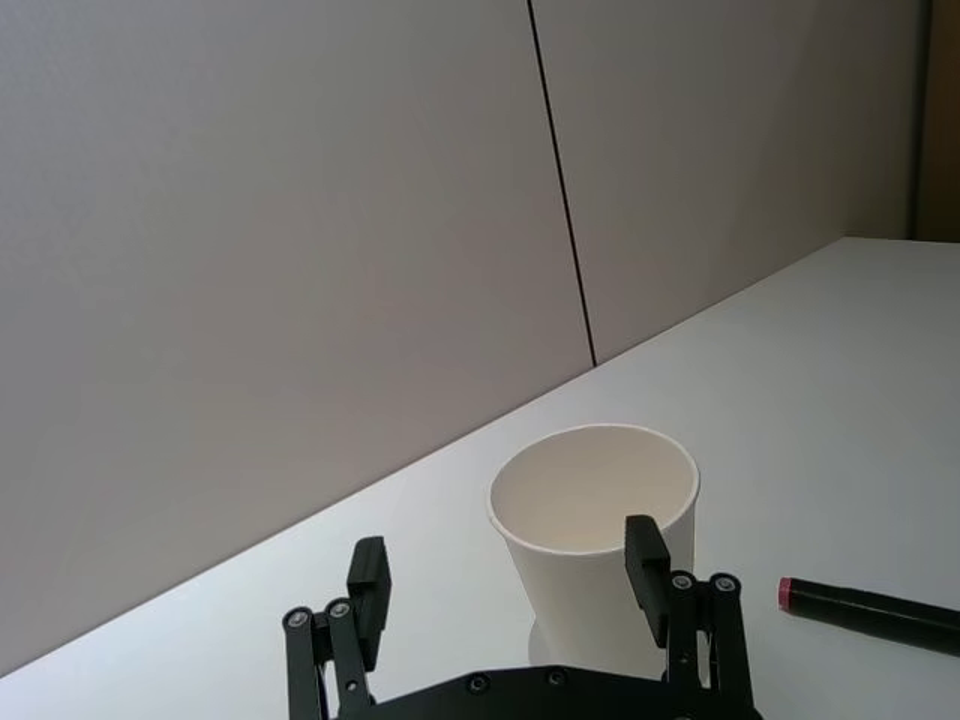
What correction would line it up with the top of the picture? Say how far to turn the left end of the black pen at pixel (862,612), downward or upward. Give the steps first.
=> Ends: left (779,592); right (959,636)
Result: Turn it downward by 14 degrees.
